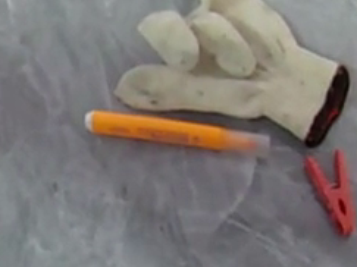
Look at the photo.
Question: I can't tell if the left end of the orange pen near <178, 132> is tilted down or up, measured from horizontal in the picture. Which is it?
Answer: up

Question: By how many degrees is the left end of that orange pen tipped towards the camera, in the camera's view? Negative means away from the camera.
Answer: -8

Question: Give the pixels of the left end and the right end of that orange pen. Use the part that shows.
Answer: <85, 120> and <268, 147>

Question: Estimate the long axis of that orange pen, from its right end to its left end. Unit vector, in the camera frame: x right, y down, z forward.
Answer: x=-0.99, y=-0.11, z=0.13

